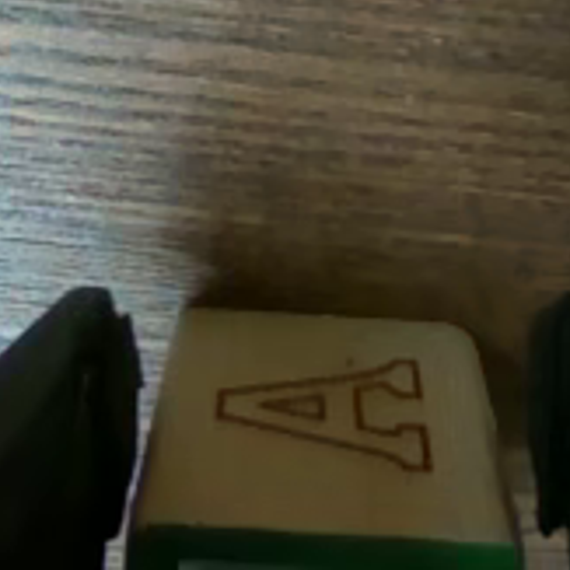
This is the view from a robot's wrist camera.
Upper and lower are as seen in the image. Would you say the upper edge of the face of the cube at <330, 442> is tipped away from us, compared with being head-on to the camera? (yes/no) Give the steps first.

Normal (right, down, forward): (0.07, -0.89, -0.45)
Result: Yes.

